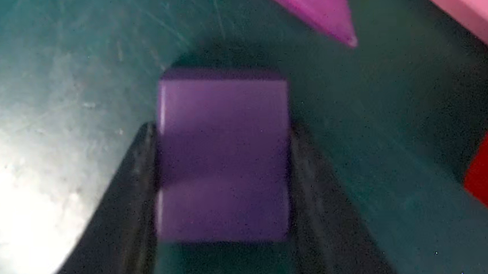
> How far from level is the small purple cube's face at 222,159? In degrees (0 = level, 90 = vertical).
2 degrees
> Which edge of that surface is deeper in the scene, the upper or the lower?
Lower
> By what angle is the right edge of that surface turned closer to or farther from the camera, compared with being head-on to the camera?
Farther by 2 degrees
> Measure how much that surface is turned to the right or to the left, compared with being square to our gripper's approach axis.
Right by 2 degrees
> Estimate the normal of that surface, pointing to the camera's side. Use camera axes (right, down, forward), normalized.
[0.09, 0.29, -0.95]
